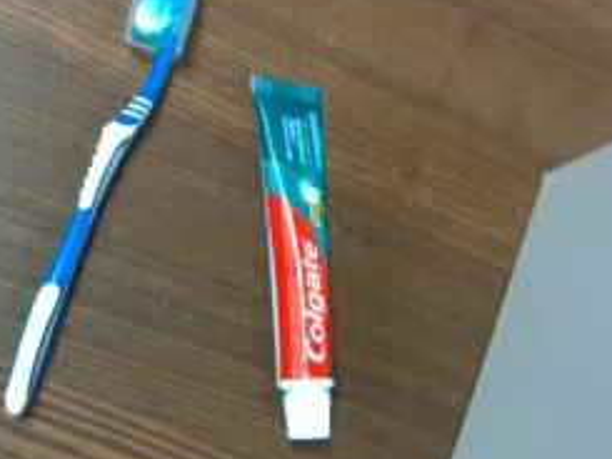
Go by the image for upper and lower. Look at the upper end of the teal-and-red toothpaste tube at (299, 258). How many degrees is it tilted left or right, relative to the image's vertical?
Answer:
Left by 3 deg.
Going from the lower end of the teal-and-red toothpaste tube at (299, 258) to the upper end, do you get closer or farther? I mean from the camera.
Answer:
Farther.
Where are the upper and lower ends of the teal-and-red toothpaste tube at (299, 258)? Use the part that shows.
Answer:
(288, 72) and (310, 440)
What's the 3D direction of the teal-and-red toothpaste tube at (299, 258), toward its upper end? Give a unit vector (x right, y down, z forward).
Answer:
(-0.06, -0.96, 0.26)
